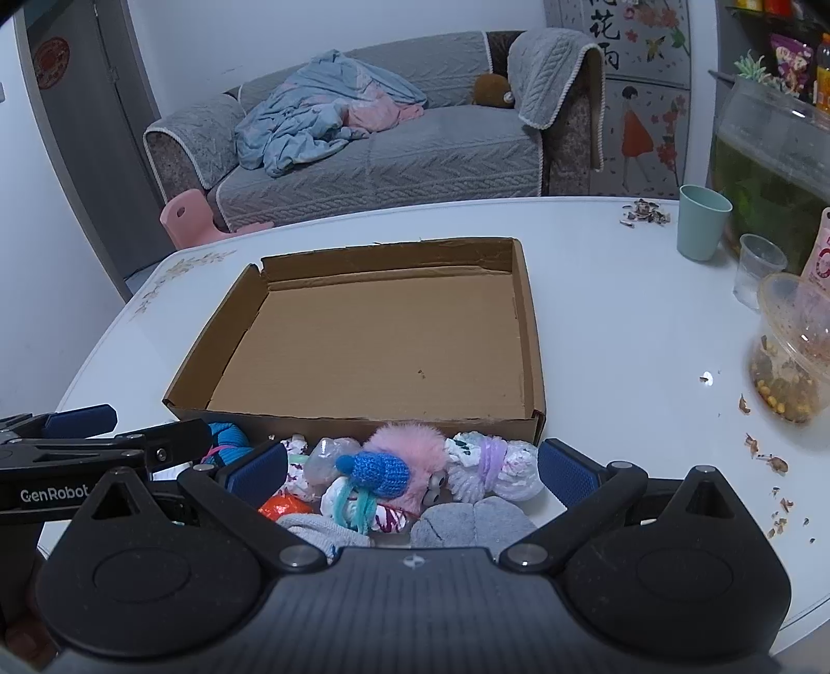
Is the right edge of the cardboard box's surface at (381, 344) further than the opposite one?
No.
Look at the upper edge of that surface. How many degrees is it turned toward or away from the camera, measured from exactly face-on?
45° away.
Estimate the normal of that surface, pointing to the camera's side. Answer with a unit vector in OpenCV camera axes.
x=-0.18, y=-0.70, z=-0.69
